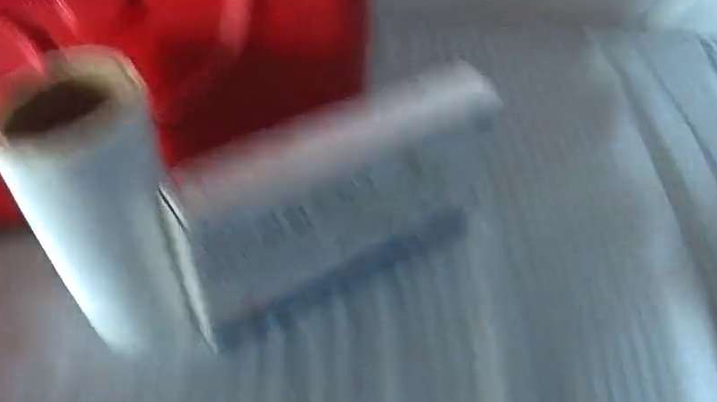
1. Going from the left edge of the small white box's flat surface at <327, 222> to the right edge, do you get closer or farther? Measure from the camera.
farther
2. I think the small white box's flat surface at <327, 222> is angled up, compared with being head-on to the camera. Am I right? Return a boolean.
false
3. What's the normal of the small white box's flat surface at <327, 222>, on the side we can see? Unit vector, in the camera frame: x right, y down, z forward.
x=0.60, y=0.58, z=-0.55
